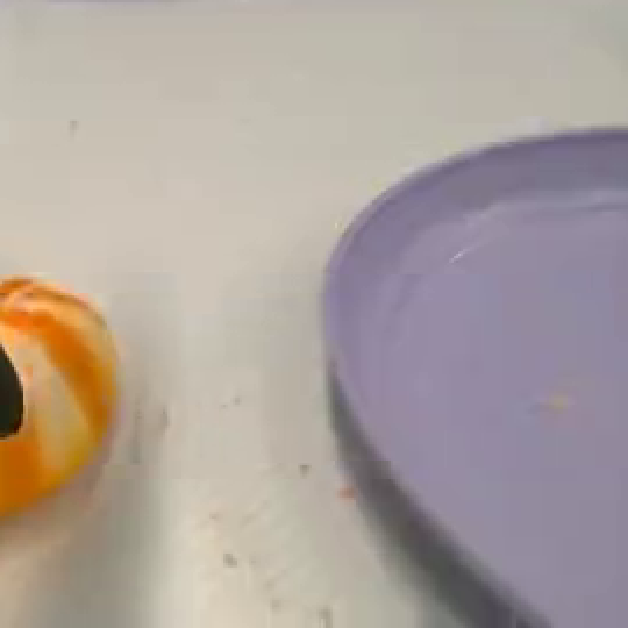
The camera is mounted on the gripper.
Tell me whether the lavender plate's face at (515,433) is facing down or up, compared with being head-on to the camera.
up
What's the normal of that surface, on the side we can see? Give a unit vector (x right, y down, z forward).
x=0.04, y=-0.72, z=-0.69
